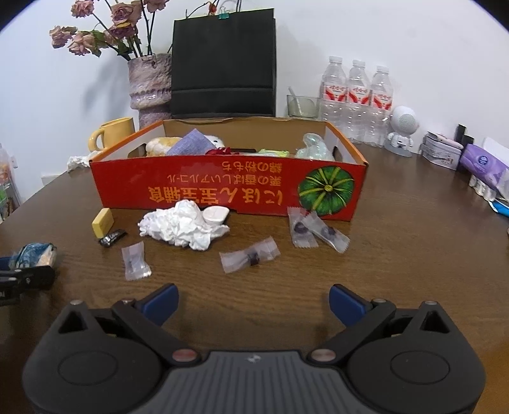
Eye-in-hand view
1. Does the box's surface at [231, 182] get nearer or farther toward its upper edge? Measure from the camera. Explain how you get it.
Normal (right, down, forward): (-0.10, 0.56, -0.82)
Result: Nearer
